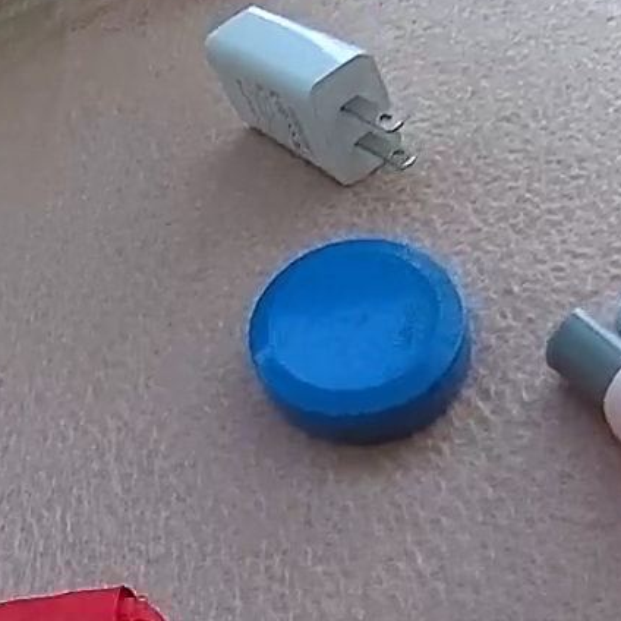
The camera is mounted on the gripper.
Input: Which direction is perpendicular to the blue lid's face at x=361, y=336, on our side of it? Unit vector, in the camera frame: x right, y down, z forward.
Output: [-0.27, -0.59, -0.77]
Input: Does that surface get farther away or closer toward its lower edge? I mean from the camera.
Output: closer
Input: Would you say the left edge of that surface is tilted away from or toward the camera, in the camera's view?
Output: away
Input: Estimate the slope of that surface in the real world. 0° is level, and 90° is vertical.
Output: 1°
